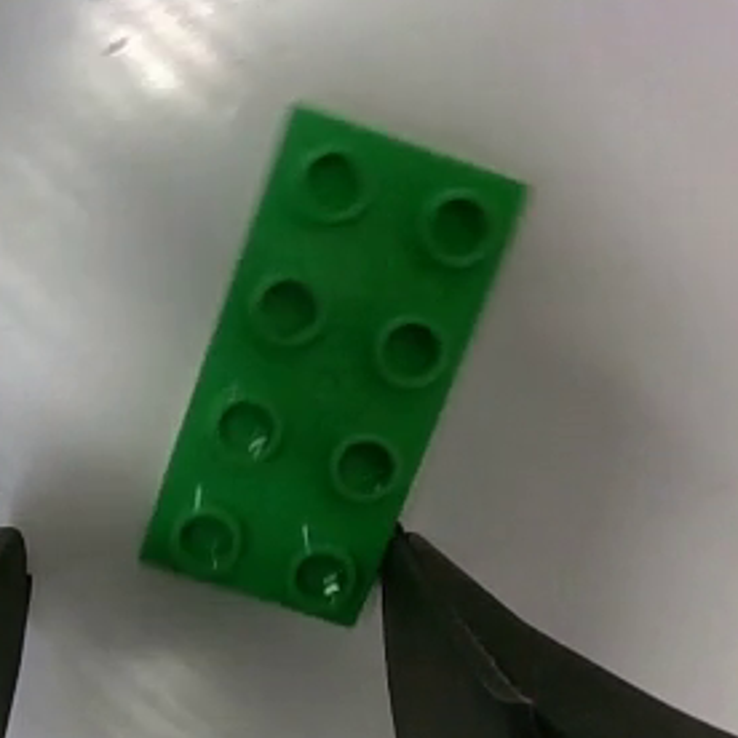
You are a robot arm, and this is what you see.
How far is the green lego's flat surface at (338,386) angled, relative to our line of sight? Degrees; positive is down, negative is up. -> 10
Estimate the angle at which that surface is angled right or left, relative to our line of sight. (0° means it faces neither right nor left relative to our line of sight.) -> Right by 4 degrees.
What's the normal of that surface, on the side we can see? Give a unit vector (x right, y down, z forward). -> (0.09, 0.16, -0.98)
